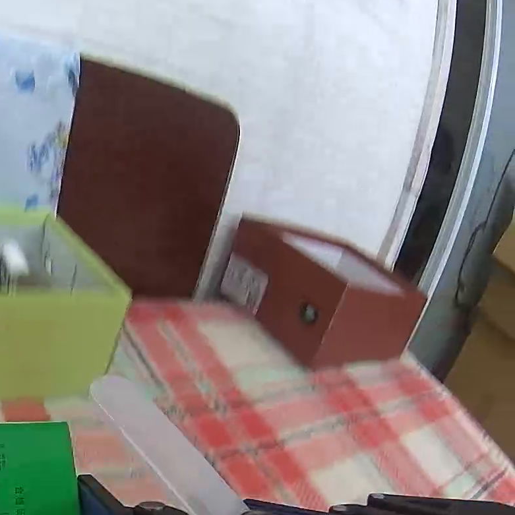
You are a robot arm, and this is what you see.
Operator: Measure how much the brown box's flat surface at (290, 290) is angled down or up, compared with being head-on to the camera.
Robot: Up by 2°.
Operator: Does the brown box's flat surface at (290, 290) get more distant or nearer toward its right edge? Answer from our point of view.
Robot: Nearer.
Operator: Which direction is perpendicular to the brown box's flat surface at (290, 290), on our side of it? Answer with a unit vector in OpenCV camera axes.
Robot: (-0.64, -0.06, -0.77)
